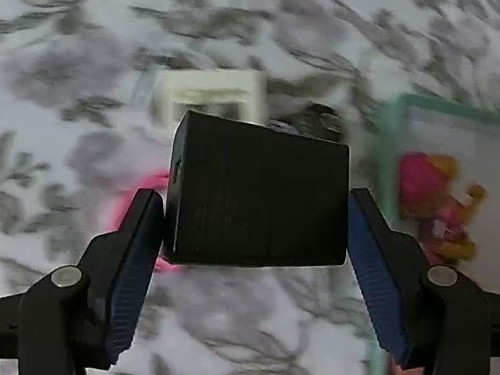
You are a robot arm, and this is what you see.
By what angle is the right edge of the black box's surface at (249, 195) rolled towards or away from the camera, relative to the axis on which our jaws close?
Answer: away by 17°
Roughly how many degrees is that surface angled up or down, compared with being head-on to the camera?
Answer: up by 7°
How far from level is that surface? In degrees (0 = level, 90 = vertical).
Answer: 8°
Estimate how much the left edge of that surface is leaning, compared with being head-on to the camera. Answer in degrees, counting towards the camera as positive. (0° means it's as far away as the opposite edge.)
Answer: 18
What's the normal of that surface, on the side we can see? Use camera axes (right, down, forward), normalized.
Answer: [0.31, -0.14, -0.94]
